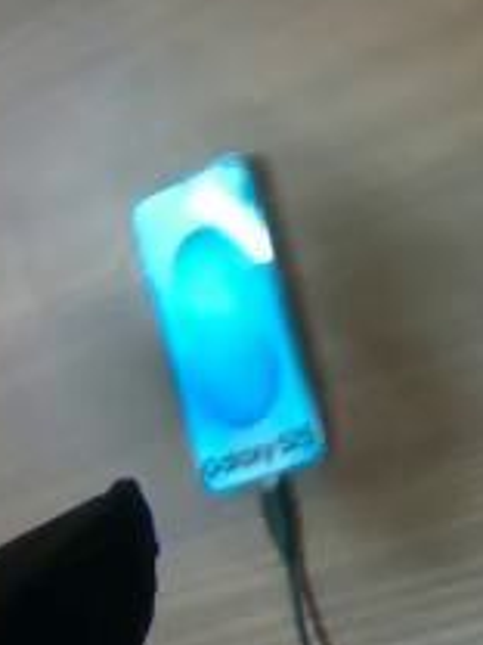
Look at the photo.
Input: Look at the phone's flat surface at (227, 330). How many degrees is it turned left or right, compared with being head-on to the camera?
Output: 40 degrees left
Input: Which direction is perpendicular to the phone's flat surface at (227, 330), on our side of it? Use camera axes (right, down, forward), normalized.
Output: x=-0.64, y=0.06, z=-0.77
